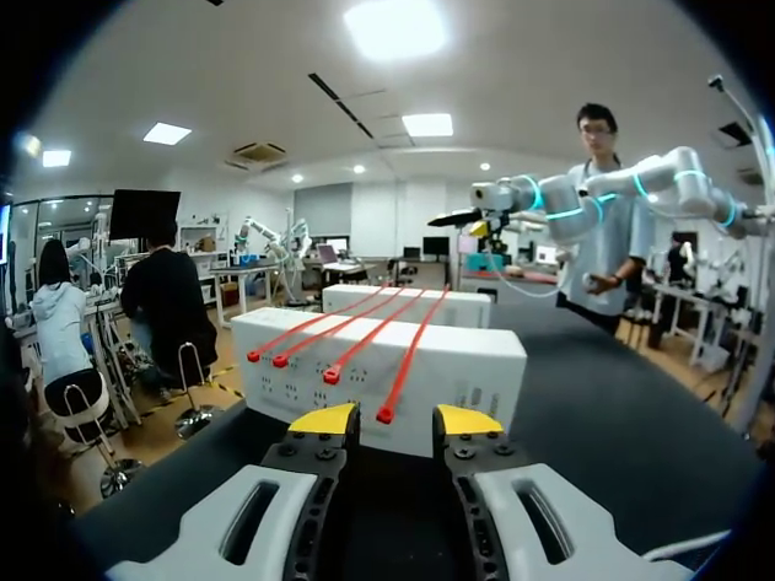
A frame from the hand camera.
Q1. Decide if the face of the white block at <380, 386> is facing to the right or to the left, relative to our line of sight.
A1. To the left.

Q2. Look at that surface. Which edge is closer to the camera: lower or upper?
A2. The upper edge.

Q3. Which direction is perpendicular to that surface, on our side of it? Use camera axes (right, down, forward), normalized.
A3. x=-0.28, y=0.15, z=-0.95

